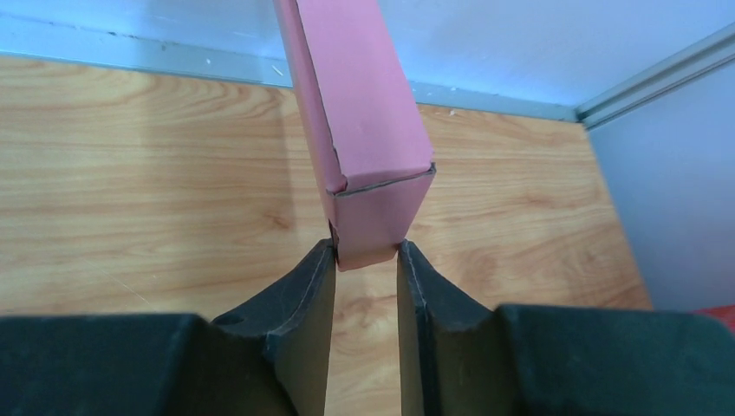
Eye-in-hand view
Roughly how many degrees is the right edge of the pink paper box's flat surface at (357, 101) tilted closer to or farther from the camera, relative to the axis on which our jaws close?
14 degrees farther
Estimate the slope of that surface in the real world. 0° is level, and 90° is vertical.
17 degrees
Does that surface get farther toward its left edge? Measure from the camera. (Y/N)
N
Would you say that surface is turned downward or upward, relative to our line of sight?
up
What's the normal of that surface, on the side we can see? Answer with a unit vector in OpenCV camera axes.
x=0.24, y=-0.39, z=-0.89
